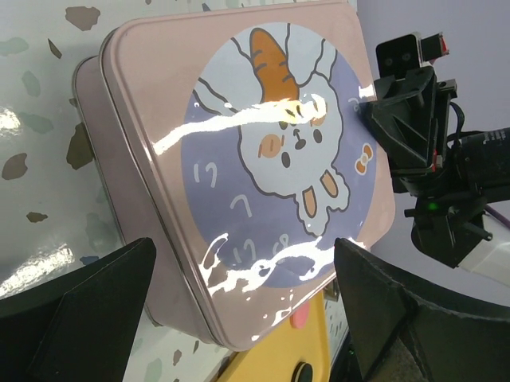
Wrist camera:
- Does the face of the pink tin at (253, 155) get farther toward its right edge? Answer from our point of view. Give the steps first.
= Normal (right, down, forward): [0.63, 0.01, -0.78]
Result: yes
